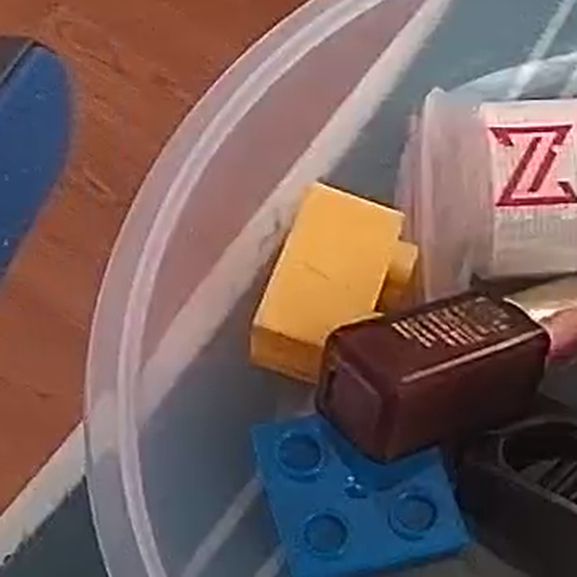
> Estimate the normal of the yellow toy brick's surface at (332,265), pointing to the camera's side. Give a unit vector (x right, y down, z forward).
[-0.04, -0.28, -0.96]
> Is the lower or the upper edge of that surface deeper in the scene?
Upper.
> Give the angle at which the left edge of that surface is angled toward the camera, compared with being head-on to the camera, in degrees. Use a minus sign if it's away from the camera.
0
